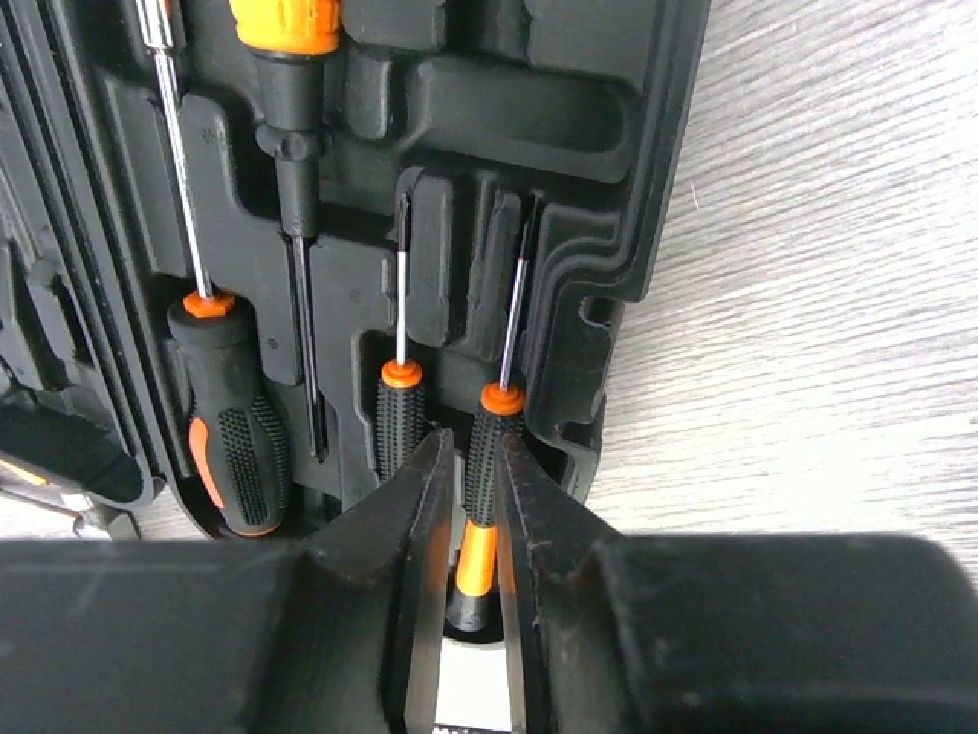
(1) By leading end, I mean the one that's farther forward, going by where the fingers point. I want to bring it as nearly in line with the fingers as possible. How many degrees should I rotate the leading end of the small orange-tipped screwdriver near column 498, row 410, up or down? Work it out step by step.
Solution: Ends: upper column 533, row 197; lower column 461, row 631
Axis, lower to upper (right, down, forward): x=0.12, y=-0.84, z=-0.53
Fingers: x=-0.01, y=-0.76, z=0.65
Result: turn it 73 deg down
